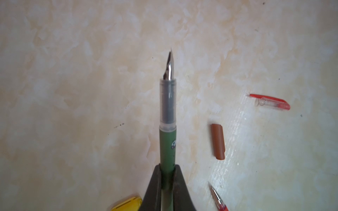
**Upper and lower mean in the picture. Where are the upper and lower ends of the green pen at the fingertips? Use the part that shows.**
(x=168, y=50) and (x=166, y=210)

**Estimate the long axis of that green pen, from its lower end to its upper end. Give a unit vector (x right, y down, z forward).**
[0.01, -0.98, -0.20]

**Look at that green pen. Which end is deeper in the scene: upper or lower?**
Lower.

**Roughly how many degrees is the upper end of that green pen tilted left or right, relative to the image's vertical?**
Right by 1°.

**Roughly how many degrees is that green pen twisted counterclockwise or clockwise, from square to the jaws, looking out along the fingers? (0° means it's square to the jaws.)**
Clockwise by 1°.

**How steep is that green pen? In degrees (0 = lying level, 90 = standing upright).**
18°.

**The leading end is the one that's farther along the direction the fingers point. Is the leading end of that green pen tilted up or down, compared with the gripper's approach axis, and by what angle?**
Up by 74°.

